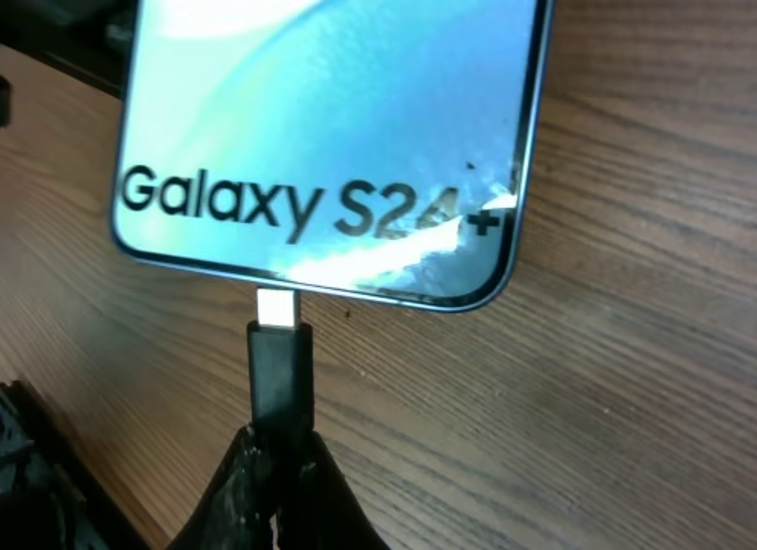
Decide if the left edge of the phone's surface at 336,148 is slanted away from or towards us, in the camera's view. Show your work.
Normal (right, down, forward): [-0.20, 0.02, -0.98]
Result: away
